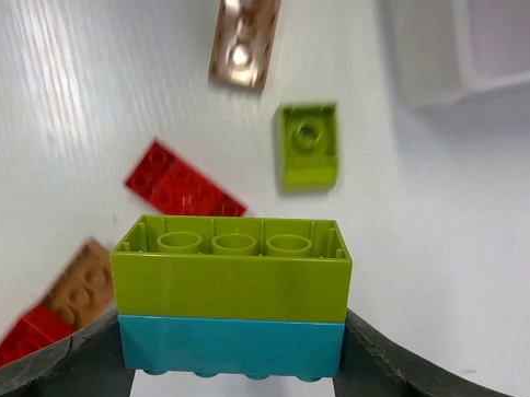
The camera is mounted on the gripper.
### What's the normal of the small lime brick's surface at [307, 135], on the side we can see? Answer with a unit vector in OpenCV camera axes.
x=0.06, y=0.05, z=-1.00

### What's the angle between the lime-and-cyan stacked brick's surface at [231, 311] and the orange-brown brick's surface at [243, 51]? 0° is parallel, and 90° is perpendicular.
12°

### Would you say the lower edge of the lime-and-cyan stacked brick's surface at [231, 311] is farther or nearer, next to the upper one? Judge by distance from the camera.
Farther

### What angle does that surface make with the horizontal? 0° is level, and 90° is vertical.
15°

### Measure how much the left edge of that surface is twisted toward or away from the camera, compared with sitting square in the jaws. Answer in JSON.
{"direction": "away", "degrees": 2}

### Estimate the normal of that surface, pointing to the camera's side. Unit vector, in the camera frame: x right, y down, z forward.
x=0.00, y=0.26, z=-0.97

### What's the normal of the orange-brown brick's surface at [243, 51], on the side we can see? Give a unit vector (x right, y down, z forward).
x=0.05, y=0.06, z=-1.00

